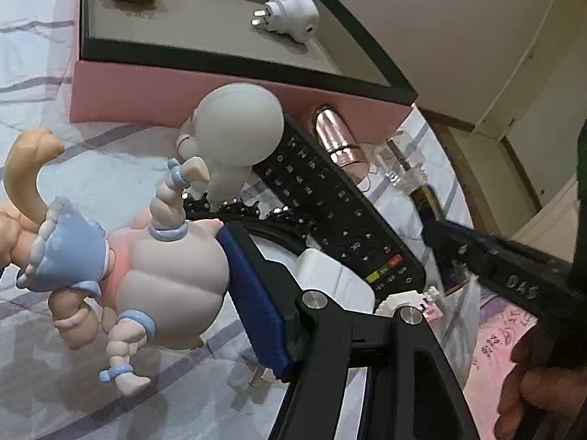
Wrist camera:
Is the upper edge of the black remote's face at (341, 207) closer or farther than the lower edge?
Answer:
closer
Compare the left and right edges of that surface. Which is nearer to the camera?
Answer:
the right edge
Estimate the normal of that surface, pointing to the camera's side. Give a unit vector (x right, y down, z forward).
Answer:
(-0.40, 0.37, -0.84)
